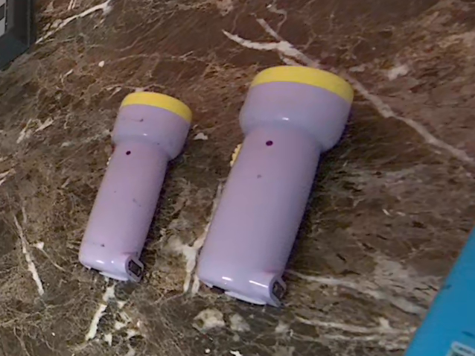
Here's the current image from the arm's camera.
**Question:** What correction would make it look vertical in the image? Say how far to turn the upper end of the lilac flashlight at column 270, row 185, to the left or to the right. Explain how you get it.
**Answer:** Ends: upper column 310, row 68; lower column 231, row 296
Result: turn it left by 19 degrees

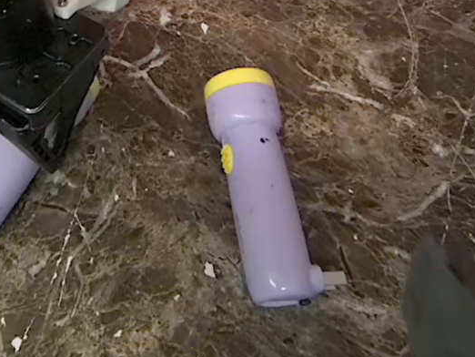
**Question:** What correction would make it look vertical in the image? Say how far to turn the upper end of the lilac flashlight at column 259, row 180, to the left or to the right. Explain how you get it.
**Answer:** Ends: upper column 232, row 69; lower column 289, row 306
Result: turn it right by 13 degrees

